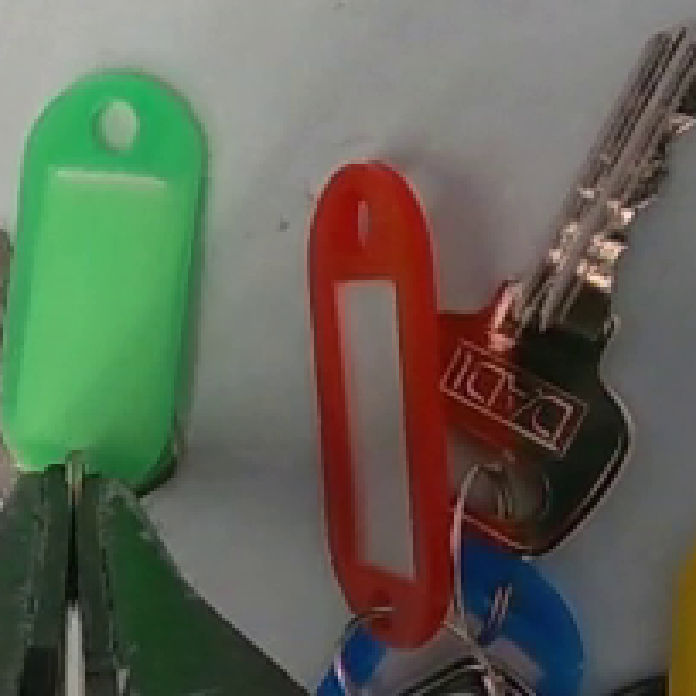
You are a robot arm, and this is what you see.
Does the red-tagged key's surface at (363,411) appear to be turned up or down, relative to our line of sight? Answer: down
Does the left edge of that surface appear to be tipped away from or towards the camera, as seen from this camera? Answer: away
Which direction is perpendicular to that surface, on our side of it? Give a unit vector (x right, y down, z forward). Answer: (-0.81, 0.10, -0.58)
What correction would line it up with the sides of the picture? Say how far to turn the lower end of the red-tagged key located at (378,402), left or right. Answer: turn it 3 deg left
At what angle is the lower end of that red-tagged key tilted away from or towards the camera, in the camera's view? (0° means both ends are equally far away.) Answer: 7 deg away
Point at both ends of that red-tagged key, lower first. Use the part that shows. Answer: (390,647) and (365,161)
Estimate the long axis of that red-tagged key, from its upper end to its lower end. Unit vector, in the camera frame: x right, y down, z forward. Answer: (0.05, 1.00, 0.08)
